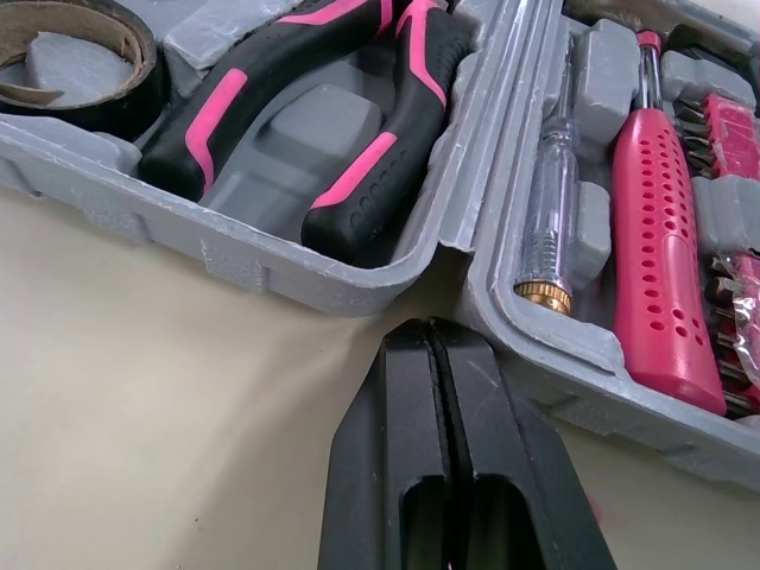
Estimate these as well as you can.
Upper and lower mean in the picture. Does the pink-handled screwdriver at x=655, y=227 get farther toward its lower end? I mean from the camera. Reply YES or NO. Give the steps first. Ends: lower x=667, y=412; upper x=641, y=32
Axis, upper to lower (right, down, forward): (-0.29, 0.77, -0.57)
Result: NO
